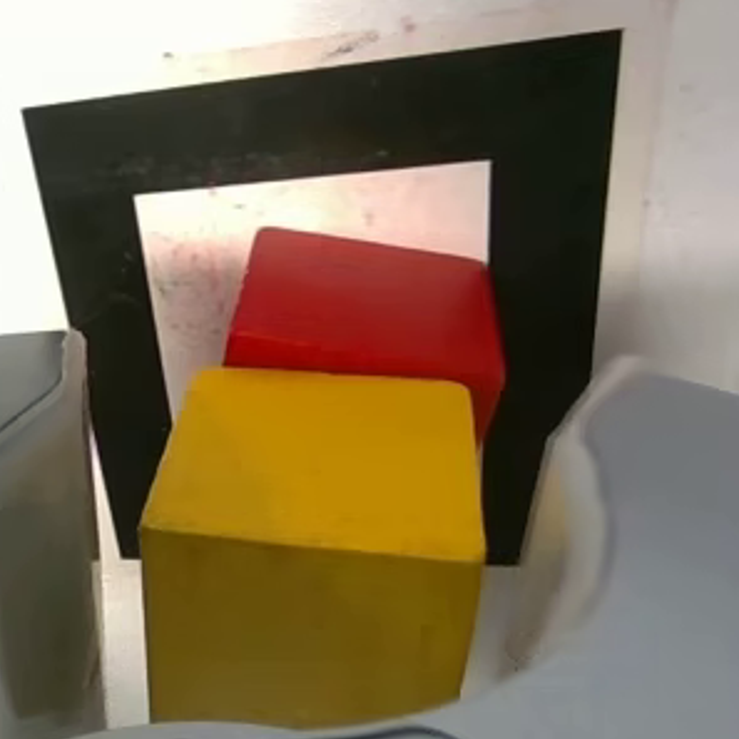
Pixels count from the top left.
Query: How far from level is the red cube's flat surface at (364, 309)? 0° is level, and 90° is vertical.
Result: 87°
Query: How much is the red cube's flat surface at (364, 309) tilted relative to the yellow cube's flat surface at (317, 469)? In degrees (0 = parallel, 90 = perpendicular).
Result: 7°
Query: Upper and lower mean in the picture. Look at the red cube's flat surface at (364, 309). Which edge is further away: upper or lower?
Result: The upper edge
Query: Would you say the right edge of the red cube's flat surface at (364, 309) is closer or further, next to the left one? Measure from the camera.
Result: Further
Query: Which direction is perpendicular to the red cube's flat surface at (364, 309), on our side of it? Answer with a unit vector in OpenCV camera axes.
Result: x=0.18, y=-0.83, z=-0.53
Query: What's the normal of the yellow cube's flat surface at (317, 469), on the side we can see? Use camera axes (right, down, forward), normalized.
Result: x=0.06, y=-0.83, z=-0.55
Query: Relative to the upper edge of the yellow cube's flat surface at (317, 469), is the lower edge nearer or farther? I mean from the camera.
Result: Nearer
